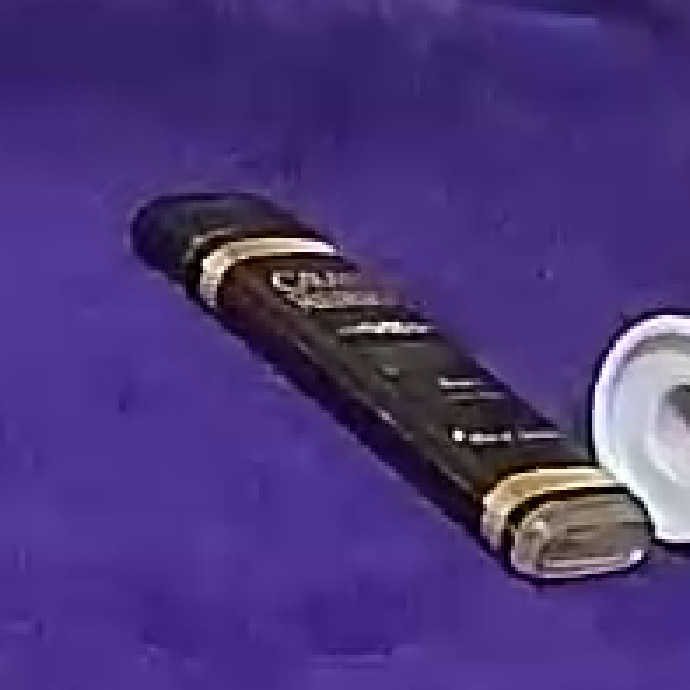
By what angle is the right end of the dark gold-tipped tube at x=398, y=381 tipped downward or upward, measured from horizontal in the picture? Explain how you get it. Ends: right x=632, y=581; left x=155, y=193
Result: Downward by 39 deg.
